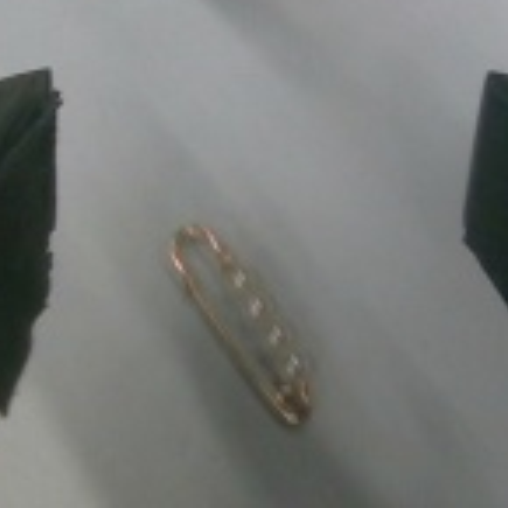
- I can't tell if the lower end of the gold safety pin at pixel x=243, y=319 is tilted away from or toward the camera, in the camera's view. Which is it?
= Toward
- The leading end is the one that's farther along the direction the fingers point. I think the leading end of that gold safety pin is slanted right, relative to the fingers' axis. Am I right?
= No
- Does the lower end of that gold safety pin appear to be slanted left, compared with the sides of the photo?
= No
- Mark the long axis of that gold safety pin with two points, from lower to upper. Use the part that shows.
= x=311, y=416 and x=180, y=229
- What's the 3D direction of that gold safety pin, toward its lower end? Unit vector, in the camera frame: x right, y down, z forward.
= [0.58, 0.77, -0.26]
